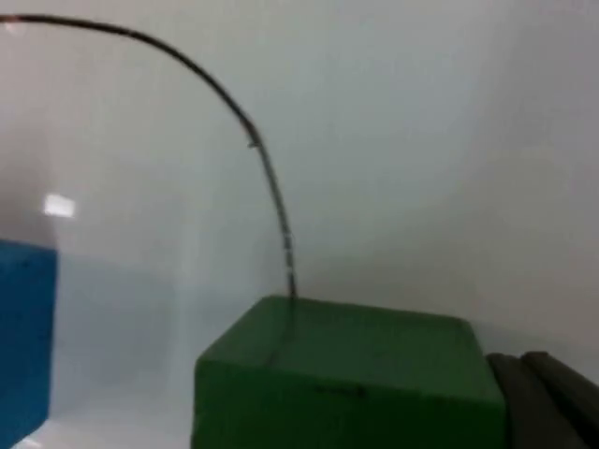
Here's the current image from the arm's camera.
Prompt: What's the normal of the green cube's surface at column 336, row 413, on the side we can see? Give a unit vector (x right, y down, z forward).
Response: (-0.20, -0.07, -0.98)

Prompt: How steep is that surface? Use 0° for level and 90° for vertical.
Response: 8 degrees

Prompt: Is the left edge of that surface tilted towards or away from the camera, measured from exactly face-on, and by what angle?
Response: 8 degrees away

